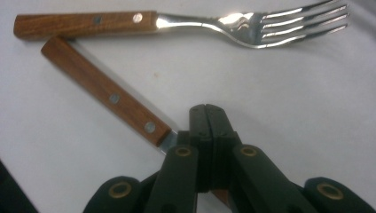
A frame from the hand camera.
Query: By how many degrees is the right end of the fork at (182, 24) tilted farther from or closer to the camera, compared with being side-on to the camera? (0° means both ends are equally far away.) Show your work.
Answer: Ends: right (346, 29); left (10, 20)
Axis, left to right (right, down, forward): x=1.00, y=0.02, z=0.00
Result: closer by 3°
